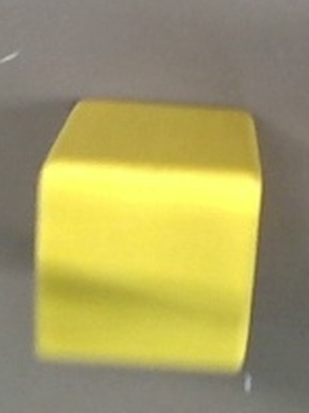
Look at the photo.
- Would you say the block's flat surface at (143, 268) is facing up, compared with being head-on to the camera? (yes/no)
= no
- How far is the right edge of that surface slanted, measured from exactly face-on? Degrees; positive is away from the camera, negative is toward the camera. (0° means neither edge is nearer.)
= -5
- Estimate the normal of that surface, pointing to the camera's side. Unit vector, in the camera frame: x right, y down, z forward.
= [-0.07, 0.38, -0.92]
